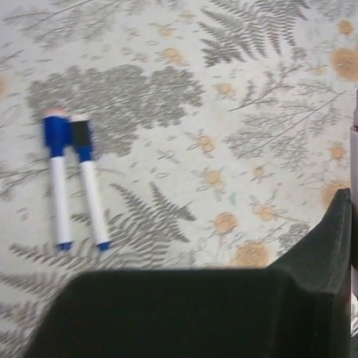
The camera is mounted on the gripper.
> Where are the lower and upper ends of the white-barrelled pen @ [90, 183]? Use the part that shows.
[103, 250] and [77, 115]
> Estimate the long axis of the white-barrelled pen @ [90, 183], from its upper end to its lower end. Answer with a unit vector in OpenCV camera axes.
(0.22, 0.95, -0.24)
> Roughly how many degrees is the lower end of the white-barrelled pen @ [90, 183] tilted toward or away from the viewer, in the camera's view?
toward the viewer by 16°
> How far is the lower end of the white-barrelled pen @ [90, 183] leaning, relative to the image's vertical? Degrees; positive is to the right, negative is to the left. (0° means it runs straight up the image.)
11
